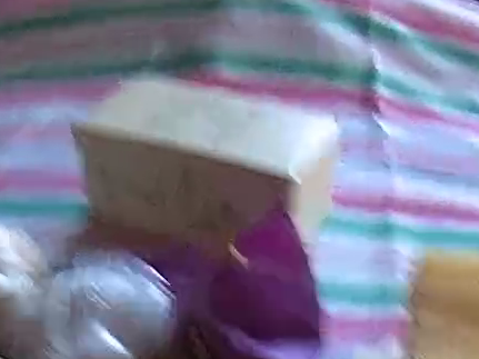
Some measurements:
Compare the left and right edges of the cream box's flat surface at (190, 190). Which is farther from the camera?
The left edge
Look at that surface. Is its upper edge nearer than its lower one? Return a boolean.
True
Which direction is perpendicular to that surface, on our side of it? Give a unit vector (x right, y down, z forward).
x=-0.33, y=0.41, z=-0.85
